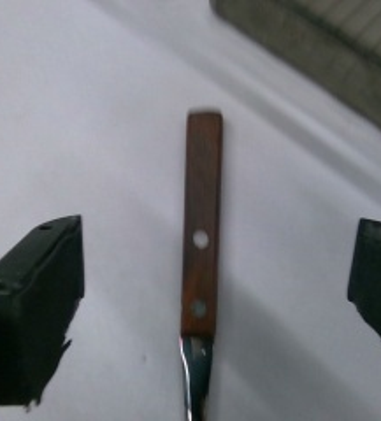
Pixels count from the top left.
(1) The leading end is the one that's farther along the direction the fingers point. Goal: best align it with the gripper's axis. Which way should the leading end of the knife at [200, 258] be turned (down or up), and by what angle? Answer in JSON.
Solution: {"turn": "down", "degrees": 55}
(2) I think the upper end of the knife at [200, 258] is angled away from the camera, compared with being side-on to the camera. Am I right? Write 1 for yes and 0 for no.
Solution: 1
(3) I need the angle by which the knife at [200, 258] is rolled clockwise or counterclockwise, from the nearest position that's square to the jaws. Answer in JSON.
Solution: {"direction": "clockwise", "degrees": 3}
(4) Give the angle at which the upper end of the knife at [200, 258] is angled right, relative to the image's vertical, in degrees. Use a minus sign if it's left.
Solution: 1
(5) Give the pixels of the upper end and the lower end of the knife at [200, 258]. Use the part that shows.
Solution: [204, 111] and [196, 420]
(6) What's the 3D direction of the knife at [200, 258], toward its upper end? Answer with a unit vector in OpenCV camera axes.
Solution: [0.03, -0.95, 0.30]
